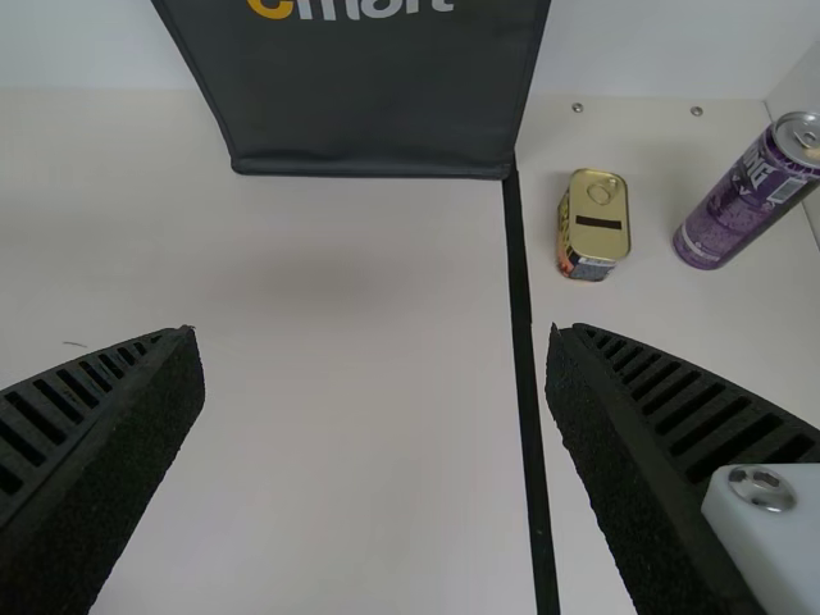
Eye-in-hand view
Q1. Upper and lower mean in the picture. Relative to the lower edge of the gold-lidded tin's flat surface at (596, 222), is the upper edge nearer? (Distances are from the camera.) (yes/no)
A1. No

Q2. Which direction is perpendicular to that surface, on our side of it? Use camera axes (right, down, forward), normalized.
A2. x=0.02, y=-0.42, z=-0.91

